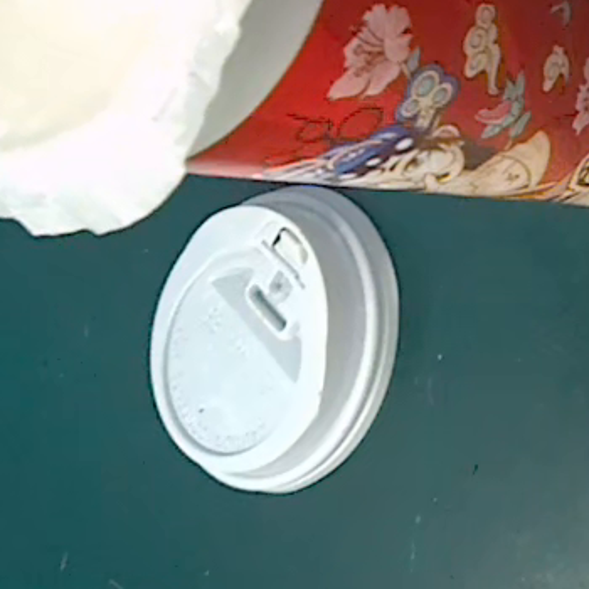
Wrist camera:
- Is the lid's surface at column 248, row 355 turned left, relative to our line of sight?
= Yes.
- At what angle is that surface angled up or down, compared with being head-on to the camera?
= 0 degrees.
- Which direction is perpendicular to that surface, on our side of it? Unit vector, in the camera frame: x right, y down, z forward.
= (-0.72, -0.03, -0.69)
